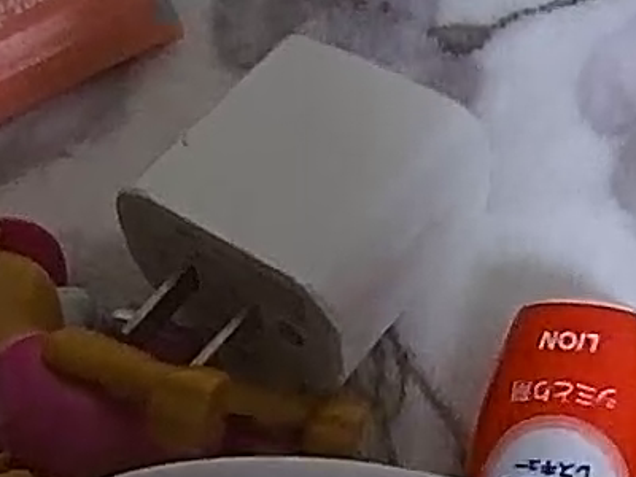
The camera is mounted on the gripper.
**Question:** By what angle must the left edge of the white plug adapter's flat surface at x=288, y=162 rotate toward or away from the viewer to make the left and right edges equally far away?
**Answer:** turn it toward the viewer by 5 degrees

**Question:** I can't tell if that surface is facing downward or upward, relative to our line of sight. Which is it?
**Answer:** up

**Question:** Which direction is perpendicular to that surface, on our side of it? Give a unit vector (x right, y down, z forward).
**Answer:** [-0.04, -0.61, -0.79]

